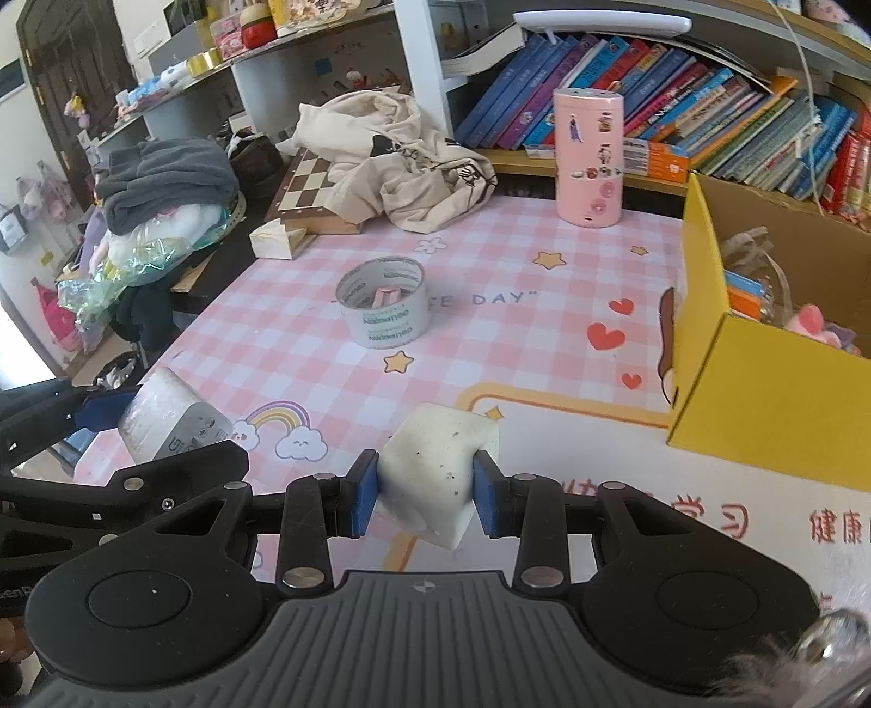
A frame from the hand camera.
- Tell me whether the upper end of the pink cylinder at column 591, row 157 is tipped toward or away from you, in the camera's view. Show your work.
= Ends: upper column 589, row 88; lower column 588, row 226
Axis, lower to upper (right, down, forward): x=-0.14, y=-0.72, z=-0.68
Result: Toward
